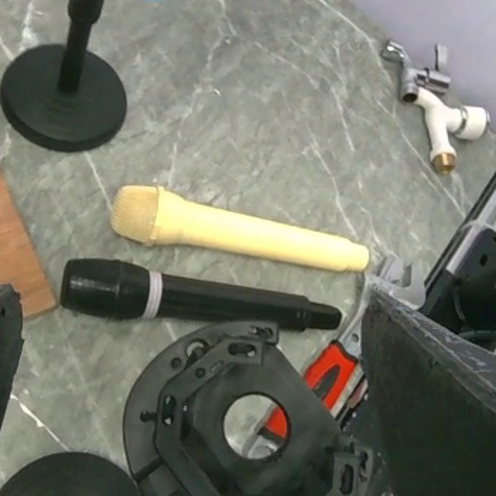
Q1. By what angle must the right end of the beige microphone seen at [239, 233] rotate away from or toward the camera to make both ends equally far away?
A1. turn it toward the camera by 26°

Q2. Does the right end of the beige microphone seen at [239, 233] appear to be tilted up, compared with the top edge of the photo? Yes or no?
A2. no

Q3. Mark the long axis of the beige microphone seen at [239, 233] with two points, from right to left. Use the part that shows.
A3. [368, 261] and [112, 206]

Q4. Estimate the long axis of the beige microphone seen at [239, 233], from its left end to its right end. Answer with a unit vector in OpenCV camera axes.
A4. x=0.88, y=0.18, z=0.43

